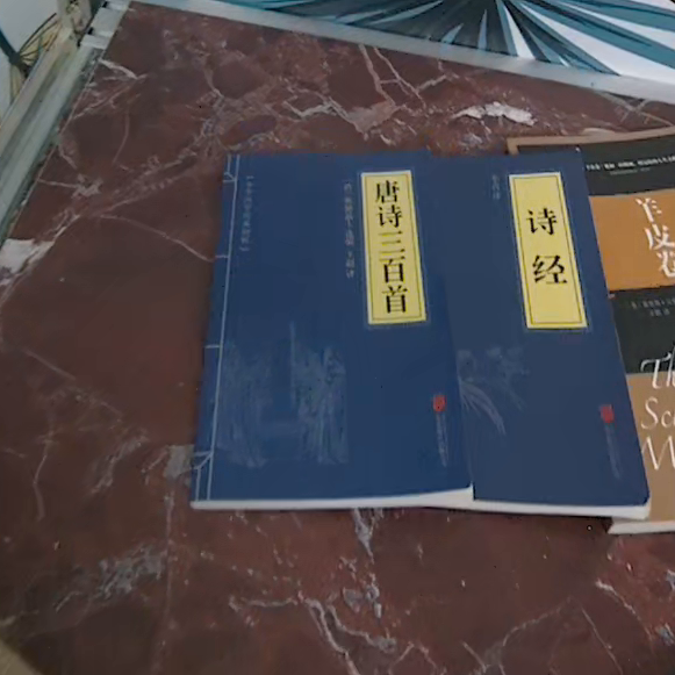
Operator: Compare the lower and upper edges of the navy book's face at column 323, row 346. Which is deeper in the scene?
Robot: the upper edge
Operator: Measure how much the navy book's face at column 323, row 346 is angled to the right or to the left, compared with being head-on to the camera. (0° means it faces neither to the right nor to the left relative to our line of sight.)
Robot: 4 degrees to the left
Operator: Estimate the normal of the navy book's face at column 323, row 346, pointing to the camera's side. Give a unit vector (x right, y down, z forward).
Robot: (-0.05, -0.45, -0.89)
